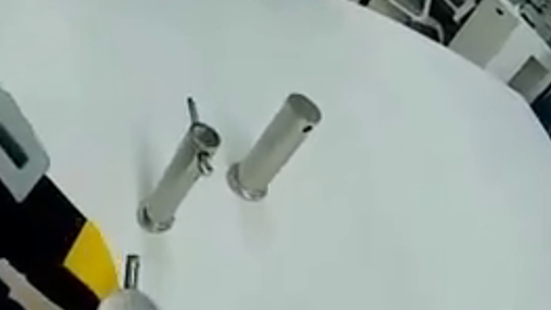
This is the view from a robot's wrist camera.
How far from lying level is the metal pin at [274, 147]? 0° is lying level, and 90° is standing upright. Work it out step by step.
Ends: upper [309, 101]; lower [237, 194]
Axis, lower to upper (right, down, forward): [0.51, -0.62, -0.60]
Up: [0.50, -0.62, -0.61]
Result: 89°
